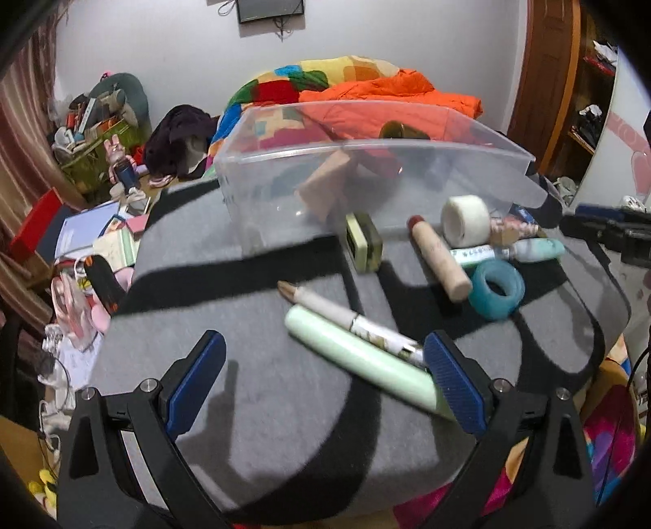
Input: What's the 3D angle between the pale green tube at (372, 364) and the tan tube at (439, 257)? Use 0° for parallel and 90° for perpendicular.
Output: 52°.
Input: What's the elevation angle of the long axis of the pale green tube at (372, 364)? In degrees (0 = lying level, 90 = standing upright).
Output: 1°.
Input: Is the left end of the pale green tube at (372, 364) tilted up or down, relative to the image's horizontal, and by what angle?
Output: 30° up.
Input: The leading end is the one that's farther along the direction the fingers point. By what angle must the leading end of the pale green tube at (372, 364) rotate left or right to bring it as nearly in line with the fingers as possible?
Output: Turn it 56° right.
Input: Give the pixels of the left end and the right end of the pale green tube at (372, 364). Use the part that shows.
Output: (287, 312) and (459, 410)
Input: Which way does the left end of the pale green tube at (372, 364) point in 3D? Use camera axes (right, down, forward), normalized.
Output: [-0.80, -0.40, 0.44]
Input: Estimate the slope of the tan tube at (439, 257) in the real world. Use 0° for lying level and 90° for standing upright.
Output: 11°.
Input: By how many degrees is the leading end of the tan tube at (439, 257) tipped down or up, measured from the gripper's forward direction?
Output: 21° up.
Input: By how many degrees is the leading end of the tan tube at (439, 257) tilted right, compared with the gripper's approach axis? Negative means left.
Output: -1
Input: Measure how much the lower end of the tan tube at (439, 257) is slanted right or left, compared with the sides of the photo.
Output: 33° right.
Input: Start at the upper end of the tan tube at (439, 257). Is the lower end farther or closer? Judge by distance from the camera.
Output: Closer.
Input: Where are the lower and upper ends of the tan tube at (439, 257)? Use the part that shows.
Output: (465, 299) and (412, 216)
